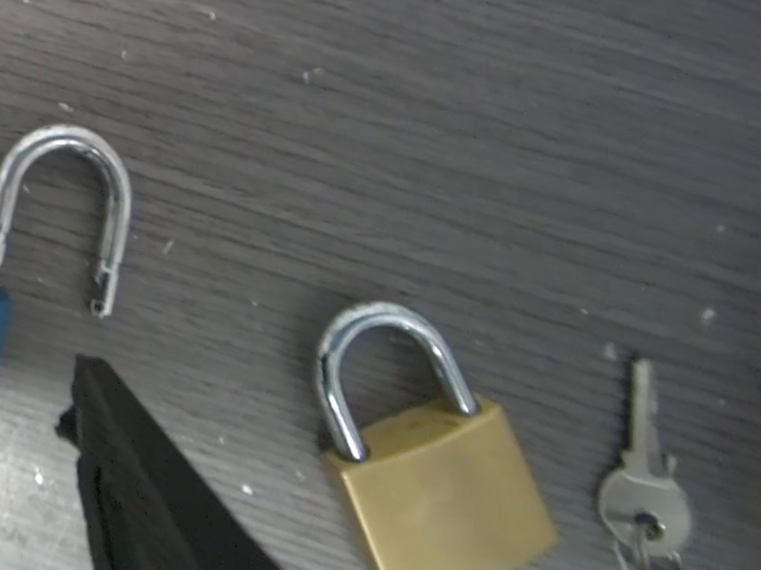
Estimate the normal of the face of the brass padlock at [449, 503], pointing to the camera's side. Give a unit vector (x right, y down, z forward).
(0.57, 0.26, -0.78)
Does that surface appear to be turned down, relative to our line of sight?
Yep.
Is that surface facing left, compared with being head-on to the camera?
Nope.
